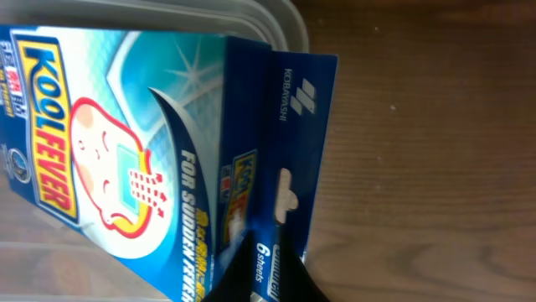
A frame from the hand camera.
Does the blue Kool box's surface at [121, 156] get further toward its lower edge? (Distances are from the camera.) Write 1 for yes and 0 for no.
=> 1
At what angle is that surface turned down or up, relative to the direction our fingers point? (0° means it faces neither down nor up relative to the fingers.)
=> up by 9 degrees
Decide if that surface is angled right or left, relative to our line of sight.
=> left
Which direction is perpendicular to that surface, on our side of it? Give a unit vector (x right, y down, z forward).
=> x=-0.47, y=0.24, z=-0.85
